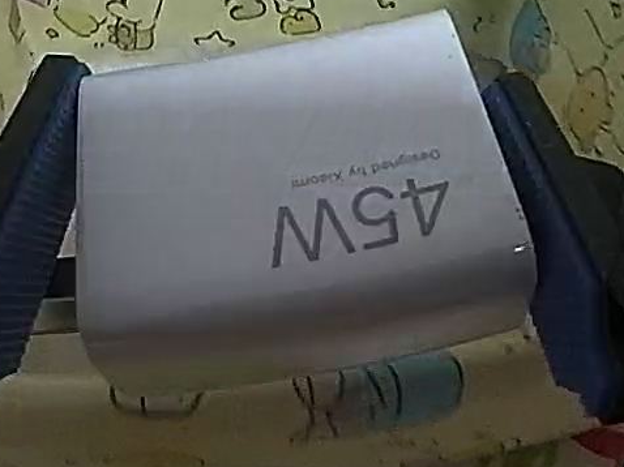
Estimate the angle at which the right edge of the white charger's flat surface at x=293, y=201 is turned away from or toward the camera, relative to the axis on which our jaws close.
7° toward the camera

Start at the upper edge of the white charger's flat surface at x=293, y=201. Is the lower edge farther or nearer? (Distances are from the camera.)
nearer

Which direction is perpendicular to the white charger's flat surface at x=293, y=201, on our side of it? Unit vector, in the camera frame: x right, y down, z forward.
x=-0.08, y=-0.39, z=-0.92

